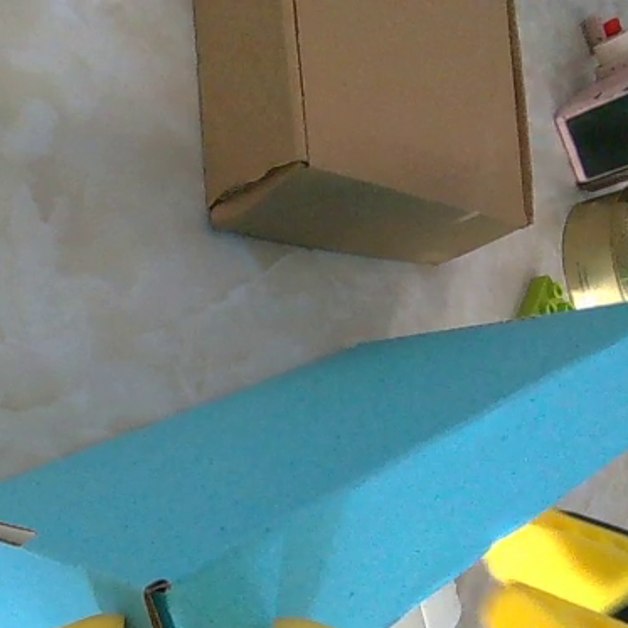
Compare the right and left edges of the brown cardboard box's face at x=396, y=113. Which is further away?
Right.
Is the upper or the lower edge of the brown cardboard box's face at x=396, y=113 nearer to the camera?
Lower.
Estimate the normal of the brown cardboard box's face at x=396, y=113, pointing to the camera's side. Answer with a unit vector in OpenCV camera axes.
x=0.71, y=-0.17, z=-0.68
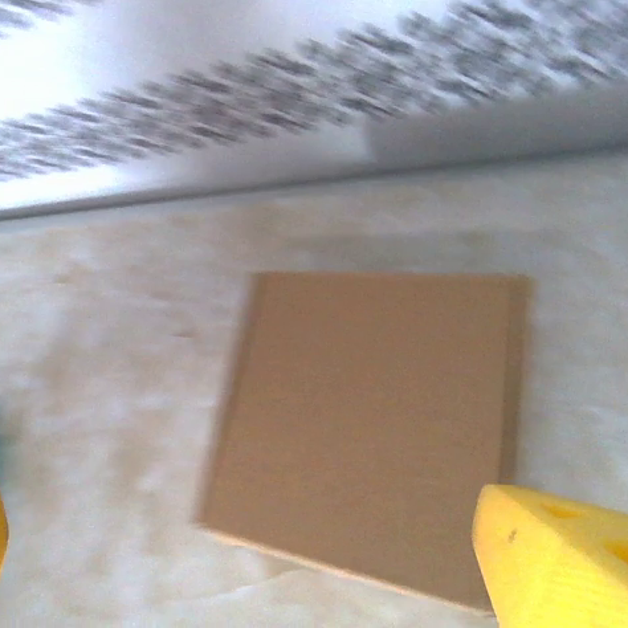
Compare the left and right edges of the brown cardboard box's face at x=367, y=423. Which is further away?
Left.
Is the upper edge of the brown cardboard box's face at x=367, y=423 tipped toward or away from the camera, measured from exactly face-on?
Away.
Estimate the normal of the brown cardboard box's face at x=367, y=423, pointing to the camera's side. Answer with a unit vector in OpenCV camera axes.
x=-0.32, y=-0.38, z=-0.87
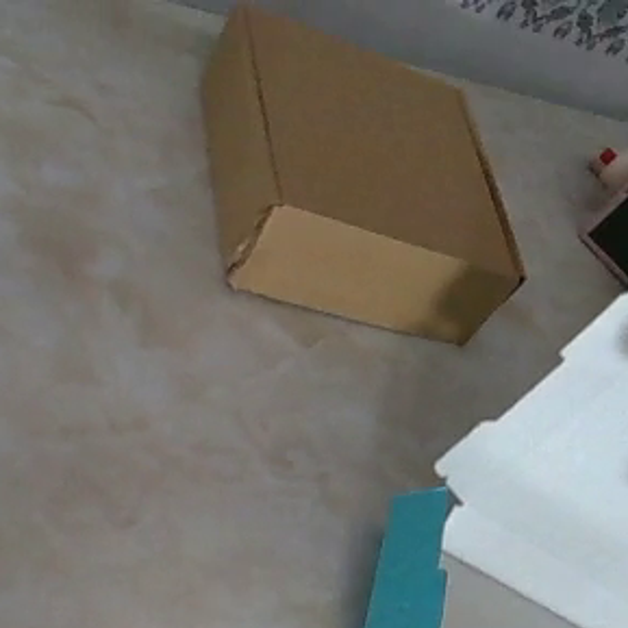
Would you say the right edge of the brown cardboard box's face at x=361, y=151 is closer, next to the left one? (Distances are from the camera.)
No.
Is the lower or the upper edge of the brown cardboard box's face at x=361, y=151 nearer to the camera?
Lower.
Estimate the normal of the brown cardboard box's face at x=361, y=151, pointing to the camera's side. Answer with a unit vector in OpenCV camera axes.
x=0.49, y=-0.62, z=-0.62
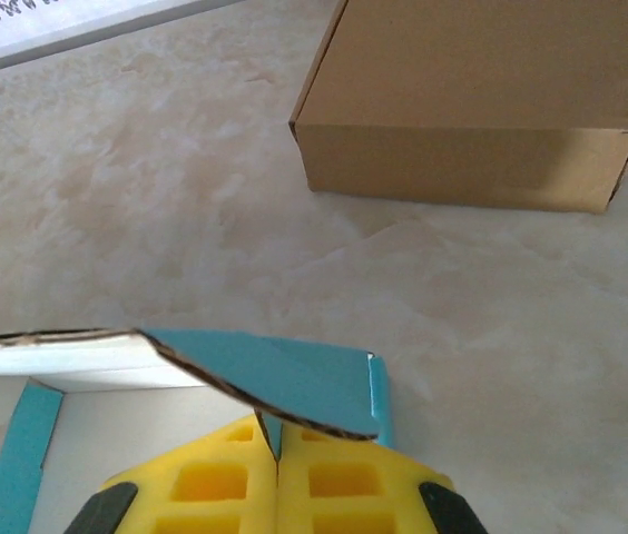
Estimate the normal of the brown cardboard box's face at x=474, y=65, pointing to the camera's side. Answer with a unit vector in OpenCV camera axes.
x=-0.27, y=-0.46, z=-0.85
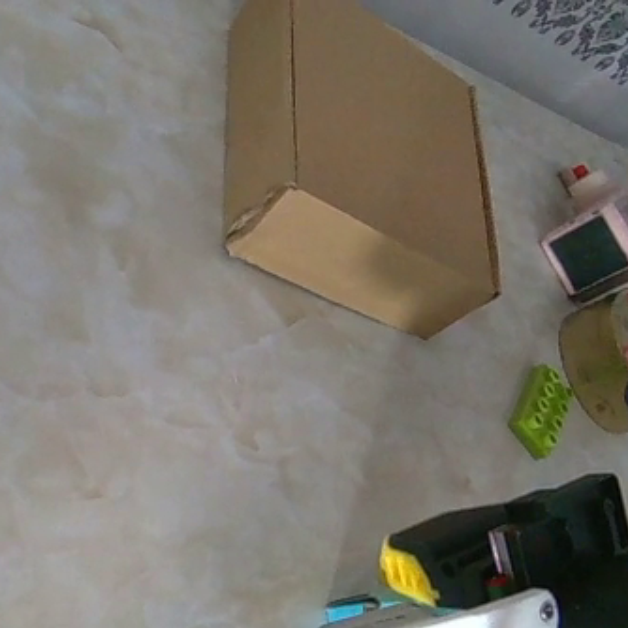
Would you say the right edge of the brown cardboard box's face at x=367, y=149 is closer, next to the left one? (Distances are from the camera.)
No.
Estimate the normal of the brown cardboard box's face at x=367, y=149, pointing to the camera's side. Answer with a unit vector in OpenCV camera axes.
x=0.66, y=-0.41, z=-0.63
